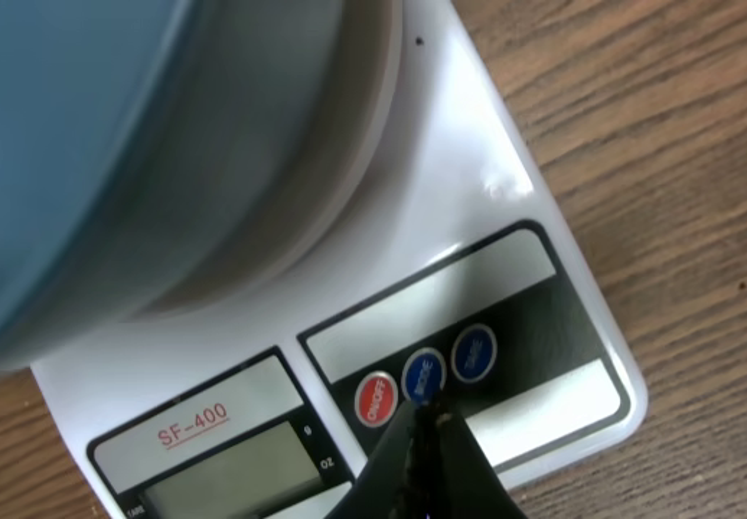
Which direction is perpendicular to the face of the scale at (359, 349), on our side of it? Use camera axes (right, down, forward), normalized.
x=-0.23, y=0.11, z=-0.97
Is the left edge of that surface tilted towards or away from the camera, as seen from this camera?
Away from the camera.
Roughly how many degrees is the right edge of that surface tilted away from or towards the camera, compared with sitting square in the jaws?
Towards the camera by 6°.
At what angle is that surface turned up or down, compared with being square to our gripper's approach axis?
Up by 19°.
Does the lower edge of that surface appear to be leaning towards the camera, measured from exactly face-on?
No.
